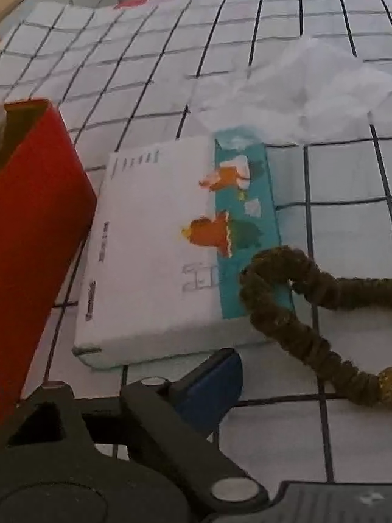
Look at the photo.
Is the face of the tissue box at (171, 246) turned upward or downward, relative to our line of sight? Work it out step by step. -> Normal (right, down, forward): [-0.26, -0.61, -0.74]
Result: Upward.
